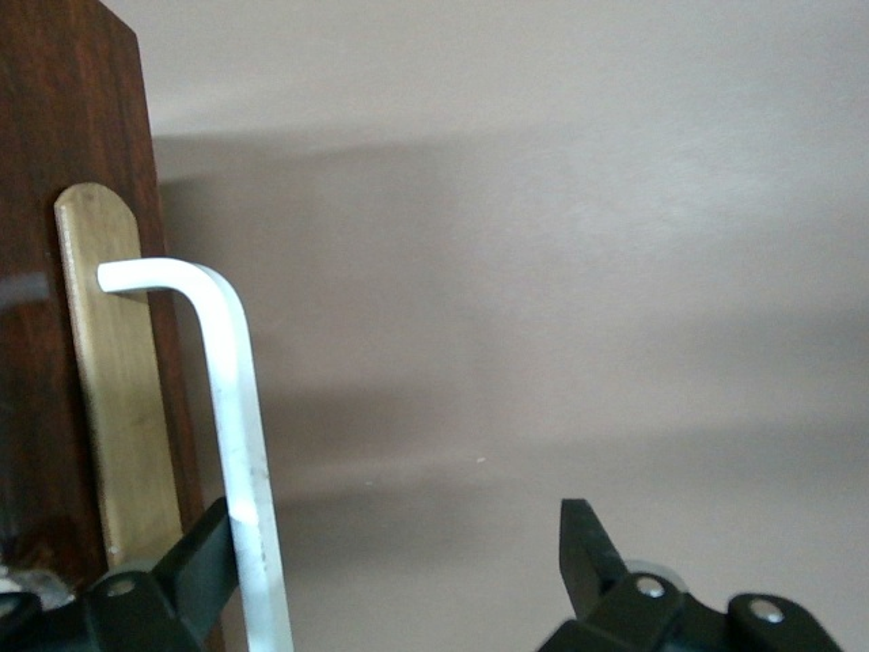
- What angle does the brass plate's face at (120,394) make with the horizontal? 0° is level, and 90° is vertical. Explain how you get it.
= Normal (right, down, forward): [0.94, -0.17, -0.28]
Up: [-0.08, 0.04, -1.00]
Result: 79°
